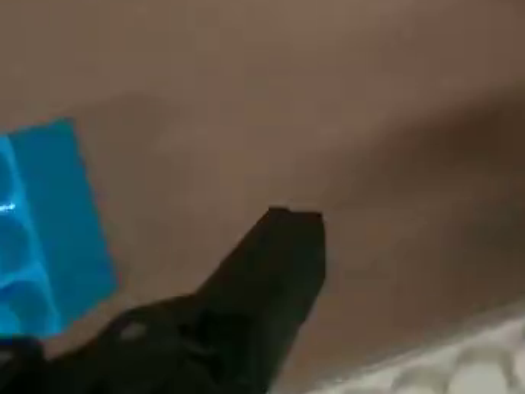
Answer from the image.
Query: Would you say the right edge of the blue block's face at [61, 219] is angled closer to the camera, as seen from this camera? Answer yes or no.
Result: no
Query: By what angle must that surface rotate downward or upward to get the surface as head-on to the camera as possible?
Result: turn it down by 10°
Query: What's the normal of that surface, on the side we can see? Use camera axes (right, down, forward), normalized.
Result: [0.88, -0.15, -0.45]
